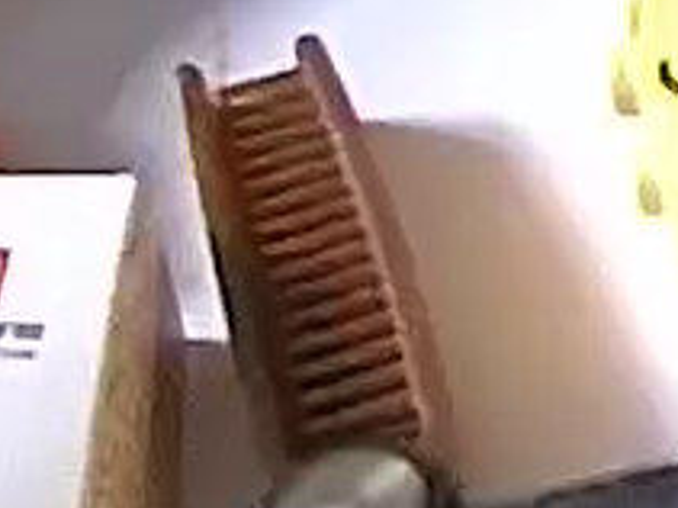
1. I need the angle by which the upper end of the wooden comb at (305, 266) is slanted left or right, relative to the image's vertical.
Left by 16 degrees
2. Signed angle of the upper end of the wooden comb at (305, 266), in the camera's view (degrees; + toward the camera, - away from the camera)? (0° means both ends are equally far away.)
-54
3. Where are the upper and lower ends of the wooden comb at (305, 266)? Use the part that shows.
(248, 52) and (372, 477)
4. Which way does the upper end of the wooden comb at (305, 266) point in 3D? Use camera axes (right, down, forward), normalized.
[-0.16, -0.57, 0.80]
